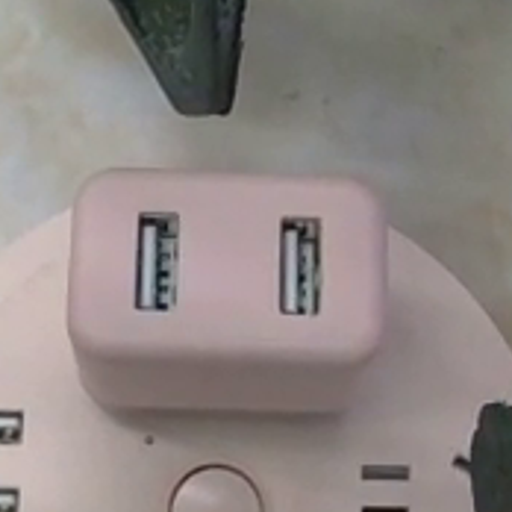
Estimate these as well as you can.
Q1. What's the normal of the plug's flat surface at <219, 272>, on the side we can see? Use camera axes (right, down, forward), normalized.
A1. x=0.06, y=-0.26, z=-0.96

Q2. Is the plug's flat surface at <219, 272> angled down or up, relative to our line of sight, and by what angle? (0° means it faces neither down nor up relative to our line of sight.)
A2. 14° up

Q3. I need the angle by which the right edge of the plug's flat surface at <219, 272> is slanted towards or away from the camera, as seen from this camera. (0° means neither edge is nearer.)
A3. 2° away

